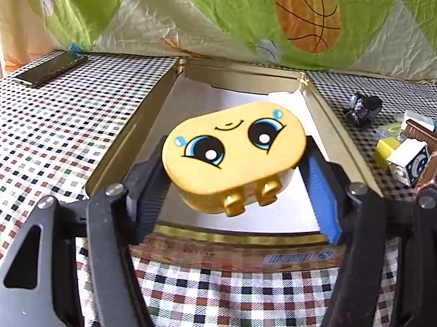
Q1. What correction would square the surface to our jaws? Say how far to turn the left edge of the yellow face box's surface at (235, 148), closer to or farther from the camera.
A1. 0°

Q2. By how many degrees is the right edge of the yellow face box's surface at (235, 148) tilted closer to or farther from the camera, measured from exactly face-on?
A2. 0°

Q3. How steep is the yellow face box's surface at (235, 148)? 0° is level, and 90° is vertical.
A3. 24°

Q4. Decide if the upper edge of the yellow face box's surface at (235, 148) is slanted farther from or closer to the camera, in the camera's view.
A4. Farther from the camera

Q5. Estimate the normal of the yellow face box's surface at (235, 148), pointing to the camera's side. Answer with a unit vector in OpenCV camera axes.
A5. [-0.05, -0.44, -0.90]

